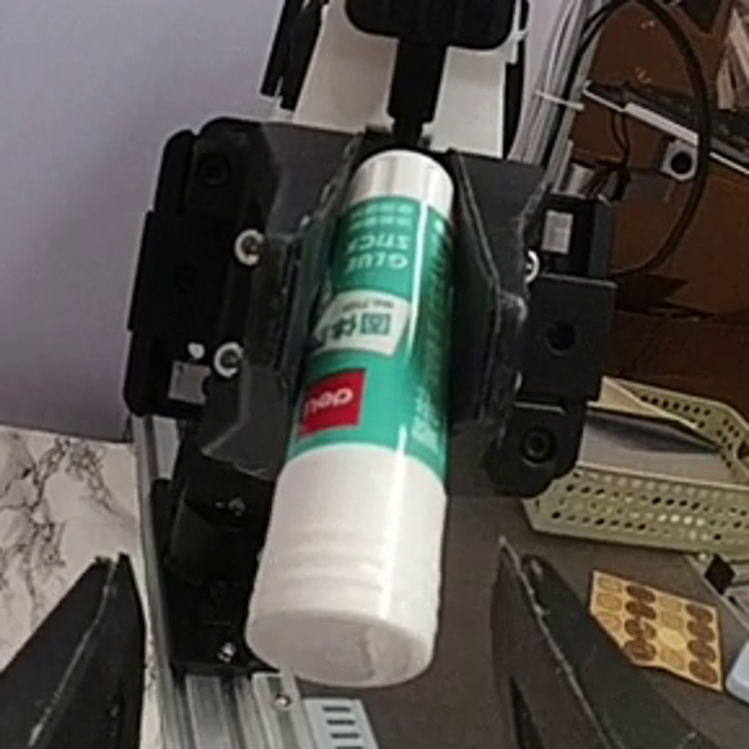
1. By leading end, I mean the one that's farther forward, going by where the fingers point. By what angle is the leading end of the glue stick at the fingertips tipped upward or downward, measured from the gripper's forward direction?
10 deg up.
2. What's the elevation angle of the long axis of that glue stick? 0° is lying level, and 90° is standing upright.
24 deg.
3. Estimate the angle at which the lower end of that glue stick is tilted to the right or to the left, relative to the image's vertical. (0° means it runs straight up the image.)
9 deg left.
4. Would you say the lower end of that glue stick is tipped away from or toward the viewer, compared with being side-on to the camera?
Toward.
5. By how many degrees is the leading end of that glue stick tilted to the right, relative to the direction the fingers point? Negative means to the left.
10
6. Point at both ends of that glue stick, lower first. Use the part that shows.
(326, 684) and (412, 151)
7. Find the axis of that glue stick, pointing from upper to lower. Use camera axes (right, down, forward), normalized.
x=-0.12, y=0.75, z=-0.65
